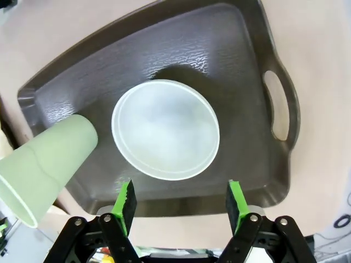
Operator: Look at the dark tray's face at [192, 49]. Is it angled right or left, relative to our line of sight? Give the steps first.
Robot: Normal (right, down, forward): (-0.22, 0.47, -0.86)
Result: left
